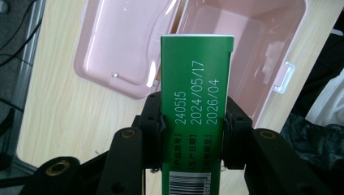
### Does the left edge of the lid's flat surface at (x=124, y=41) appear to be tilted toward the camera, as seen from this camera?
no

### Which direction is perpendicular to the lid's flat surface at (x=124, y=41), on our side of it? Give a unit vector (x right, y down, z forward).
(-0.21, 0.06, -0.98)

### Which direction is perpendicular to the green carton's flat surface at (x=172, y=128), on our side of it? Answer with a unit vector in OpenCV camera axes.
(-0.06, 0.21, -0.98)

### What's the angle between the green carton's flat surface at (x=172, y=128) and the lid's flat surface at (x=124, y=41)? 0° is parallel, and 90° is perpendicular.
12°

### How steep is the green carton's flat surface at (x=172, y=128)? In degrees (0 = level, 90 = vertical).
5°

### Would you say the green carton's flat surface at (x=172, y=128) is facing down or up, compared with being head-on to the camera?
down

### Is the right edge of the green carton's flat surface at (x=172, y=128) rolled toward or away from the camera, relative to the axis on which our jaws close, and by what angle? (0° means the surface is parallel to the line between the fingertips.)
3° toward

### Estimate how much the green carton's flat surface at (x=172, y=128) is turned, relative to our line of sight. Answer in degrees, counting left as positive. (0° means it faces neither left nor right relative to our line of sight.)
3

